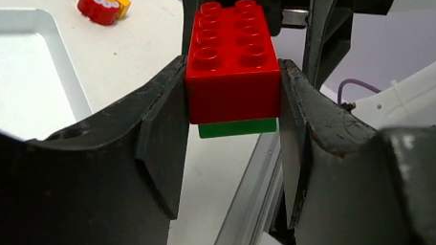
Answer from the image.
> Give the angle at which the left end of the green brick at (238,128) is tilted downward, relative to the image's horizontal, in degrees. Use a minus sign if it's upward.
5
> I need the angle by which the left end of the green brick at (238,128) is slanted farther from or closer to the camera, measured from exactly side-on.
Farther from the camera by 3 degrees.
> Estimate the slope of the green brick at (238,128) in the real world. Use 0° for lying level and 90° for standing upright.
36 degrees.
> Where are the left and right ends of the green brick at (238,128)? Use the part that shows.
(199,131) and (276,125)
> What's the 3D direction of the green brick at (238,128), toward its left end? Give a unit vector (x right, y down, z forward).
[-0.99, 0.07, 0.10]
